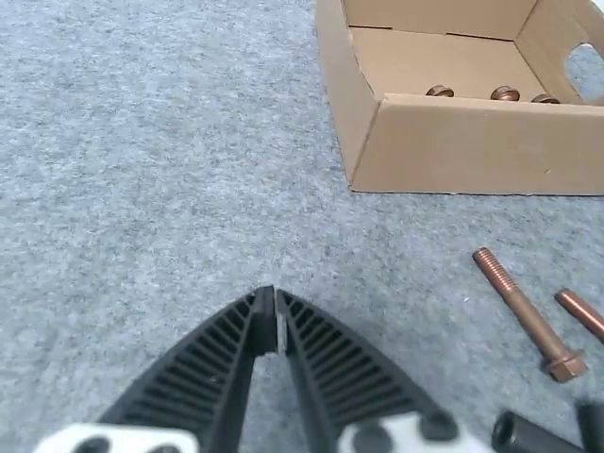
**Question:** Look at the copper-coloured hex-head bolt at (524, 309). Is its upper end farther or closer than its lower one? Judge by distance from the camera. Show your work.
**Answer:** Ends: upper (477, 250); lower (575, 377)
Axis, lower to upper (right, down, forward): (-0.35, -0.73, 0.59)
Result: Farther.

